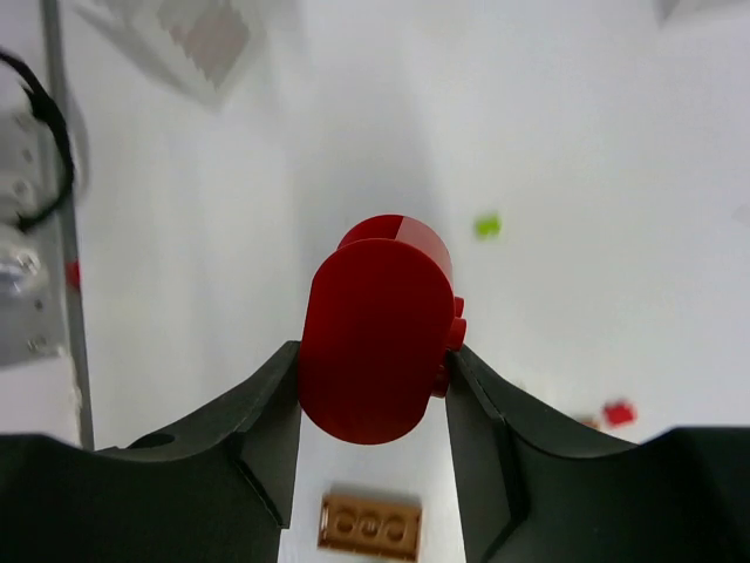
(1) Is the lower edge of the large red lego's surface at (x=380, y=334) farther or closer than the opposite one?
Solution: farther
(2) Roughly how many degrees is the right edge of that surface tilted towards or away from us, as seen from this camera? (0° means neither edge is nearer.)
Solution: towards us by 5 degrees
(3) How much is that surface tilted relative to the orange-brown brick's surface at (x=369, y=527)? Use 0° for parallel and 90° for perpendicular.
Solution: 32 degrees
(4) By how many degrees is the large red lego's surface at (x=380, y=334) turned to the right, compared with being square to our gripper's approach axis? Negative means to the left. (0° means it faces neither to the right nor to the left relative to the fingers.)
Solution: -6
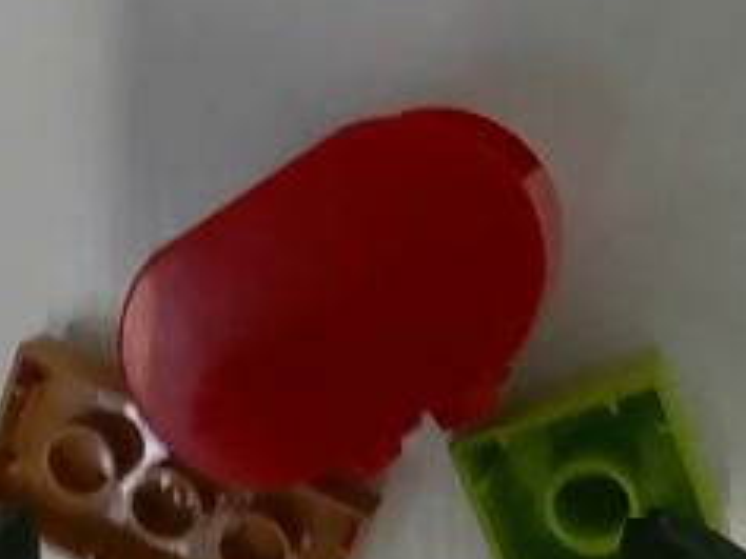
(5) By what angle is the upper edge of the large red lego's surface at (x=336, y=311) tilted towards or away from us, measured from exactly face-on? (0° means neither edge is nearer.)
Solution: towards us by 12 degrees
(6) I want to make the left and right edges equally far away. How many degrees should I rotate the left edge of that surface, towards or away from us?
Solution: turn it towards us by 13 degrees
